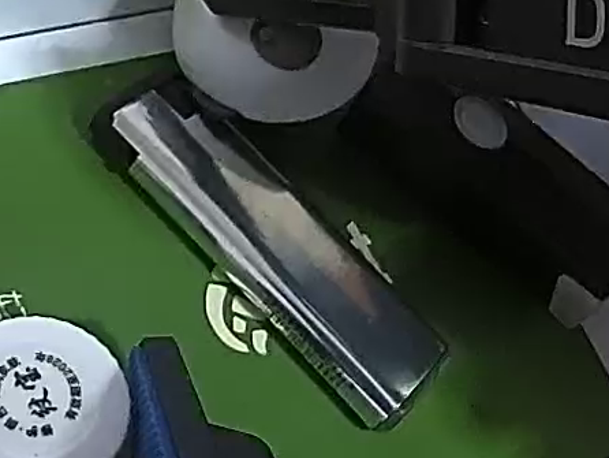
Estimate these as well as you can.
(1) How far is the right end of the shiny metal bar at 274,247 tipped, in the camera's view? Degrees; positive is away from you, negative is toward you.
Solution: -7
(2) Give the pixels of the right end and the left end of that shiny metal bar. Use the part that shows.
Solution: 422,395 and 121,102
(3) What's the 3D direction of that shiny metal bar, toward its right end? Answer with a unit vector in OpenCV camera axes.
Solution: [0.72, 0.68, -0.10]
